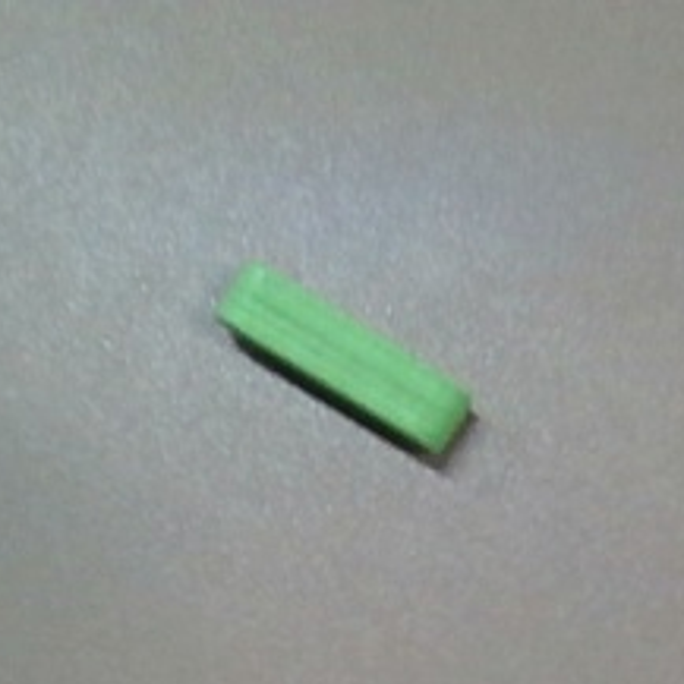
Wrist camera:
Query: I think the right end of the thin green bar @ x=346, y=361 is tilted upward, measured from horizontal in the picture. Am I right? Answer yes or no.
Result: no
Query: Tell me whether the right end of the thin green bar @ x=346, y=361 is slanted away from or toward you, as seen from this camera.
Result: toward me
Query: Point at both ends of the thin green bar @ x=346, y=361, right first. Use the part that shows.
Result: x=458, y=431 and x=227, y=287
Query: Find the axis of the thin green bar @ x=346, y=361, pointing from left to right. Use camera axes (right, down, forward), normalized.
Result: x=0.82, y=0.48, z=-0.31
